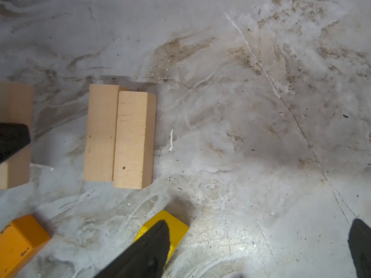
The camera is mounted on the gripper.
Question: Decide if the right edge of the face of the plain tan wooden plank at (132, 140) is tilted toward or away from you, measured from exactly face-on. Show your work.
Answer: Normal (right, down, forward): x=-0.38, y=0.04, z=-0.92
Result: Toward me

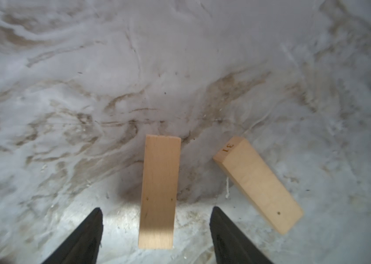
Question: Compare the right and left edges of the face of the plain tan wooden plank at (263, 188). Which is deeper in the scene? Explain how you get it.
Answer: Normal (right, down, forward): x=0.28, y=0.06, z=-0.96
Result: The right edge

